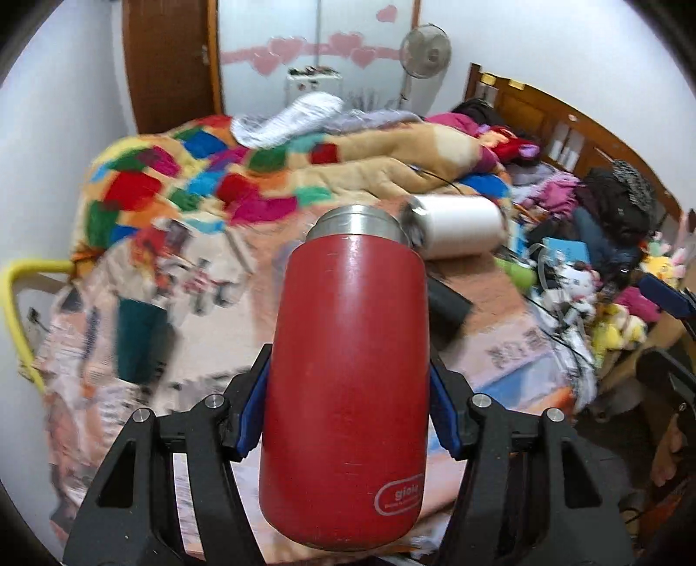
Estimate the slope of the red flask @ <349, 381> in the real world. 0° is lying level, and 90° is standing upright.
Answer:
14°
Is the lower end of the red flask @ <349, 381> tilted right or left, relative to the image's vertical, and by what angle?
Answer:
Left by 3°
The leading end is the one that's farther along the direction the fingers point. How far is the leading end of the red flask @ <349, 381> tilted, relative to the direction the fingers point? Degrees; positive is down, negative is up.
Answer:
-51
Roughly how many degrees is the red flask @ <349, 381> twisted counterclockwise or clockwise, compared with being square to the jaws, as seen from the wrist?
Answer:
Clockwise by 4°
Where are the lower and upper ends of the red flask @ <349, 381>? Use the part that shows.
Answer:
<339, 550> and <357, 205>
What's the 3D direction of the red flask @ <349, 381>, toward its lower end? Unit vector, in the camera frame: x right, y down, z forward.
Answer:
[-0.05, 0.92, -0.39]
